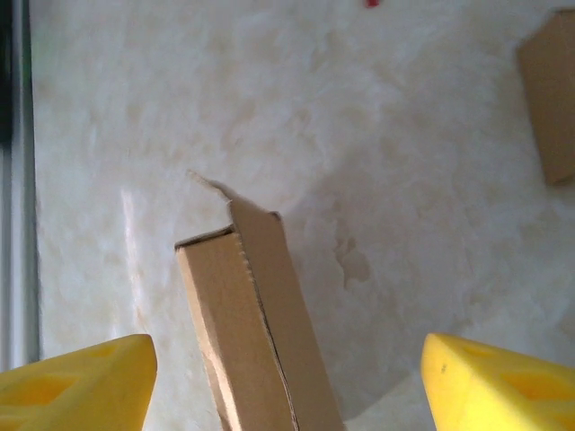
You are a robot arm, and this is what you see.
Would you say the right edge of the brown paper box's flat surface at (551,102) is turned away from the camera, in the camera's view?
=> No.
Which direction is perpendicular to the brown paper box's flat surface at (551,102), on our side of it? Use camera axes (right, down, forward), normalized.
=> (-1.00, 0.04, -0.08)
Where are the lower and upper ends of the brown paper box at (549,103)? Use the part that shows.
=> (562,182) and (536,18)
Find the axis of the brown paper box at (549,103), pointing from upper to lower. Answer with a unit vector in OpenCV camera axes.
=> (0.05, 0.99, -0.14)
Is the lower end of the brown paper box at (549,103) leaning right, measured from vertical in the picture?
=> Yes.
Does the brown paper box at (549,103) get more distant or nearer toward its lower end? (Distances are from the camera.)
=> Nearer.
